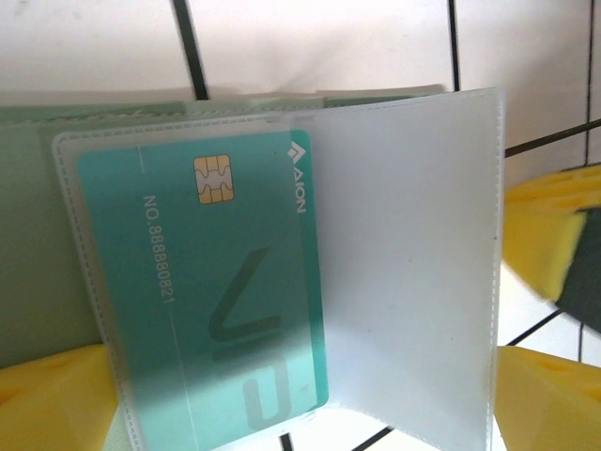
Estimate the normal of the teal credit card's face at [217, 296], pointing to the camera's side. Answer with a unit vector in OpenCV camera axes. (0.47, 0.20, -0.86)
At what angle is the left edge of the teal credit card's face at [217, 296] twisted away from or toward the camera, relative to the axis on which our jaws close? 28 degrees toward
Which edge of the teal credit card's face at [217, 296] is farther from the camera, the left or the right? right
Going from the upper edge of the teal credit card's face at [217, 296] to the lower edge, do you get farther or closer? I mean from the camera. farther
